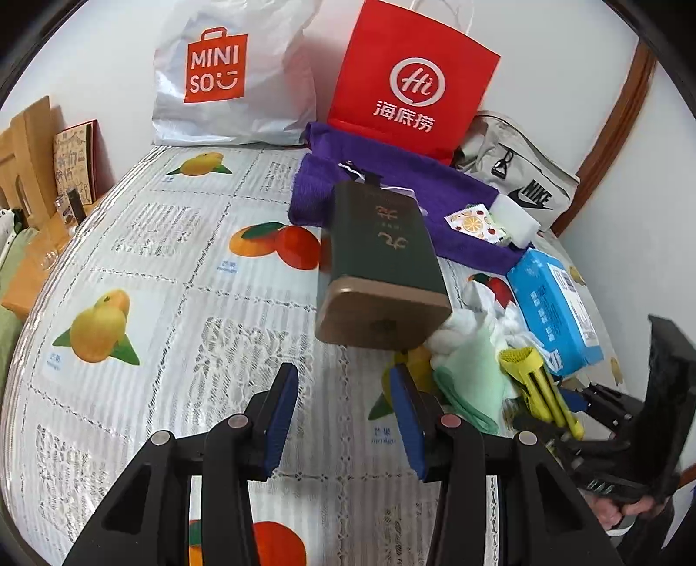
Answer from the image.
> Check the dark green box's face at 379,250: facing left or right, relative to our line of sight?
Right
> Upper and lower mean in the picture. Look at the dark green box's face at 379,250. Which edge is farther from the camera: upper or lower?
Upper
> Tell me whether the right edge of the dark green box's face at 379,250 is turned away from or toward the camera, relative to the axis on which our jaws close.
Away
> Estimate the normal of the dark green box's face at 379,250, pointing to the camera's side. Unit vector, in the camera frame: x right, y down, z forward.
x=0.26, y=-0.60, z=-0.75
